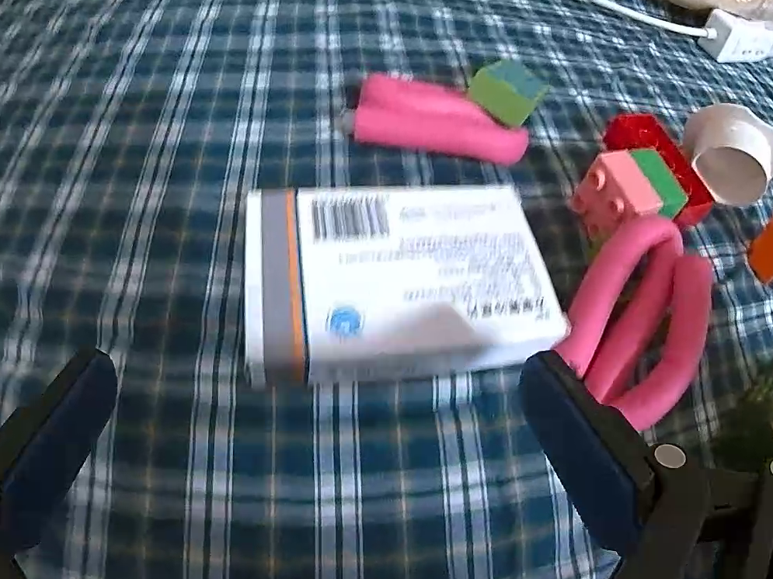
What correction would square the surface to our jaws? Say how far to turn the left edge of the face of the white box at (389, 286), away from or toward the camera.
Turn it away from the camera by 2 deg
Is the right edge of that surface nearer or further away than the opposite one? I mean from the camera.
Further away
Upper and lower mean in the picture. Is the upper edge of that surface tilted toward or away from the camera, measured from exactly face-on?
Away
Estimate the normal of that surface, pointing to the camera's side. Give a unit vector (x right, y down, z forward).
[0.16, -0.47, -0.87]
